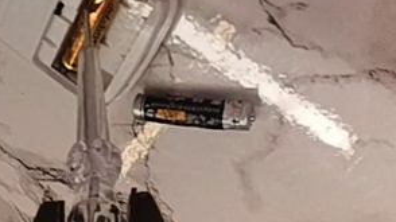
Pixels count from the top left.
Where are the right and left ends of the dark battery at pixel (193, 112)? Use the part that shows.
(254, 116) and (133, 106)
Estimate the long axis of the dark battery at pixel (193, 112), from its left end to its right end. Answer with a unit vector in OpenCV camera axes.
x=0.96, y=0.09, z=-0.25
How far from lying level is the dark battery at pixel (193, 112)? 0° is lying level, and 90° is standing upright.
1°
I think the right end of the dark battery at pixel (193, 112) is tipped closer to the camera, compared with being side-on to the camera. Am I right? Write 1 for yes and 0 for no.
1
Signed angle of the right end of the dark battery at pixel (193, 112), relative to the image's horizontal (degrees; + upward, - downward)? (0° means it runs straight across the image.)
-5
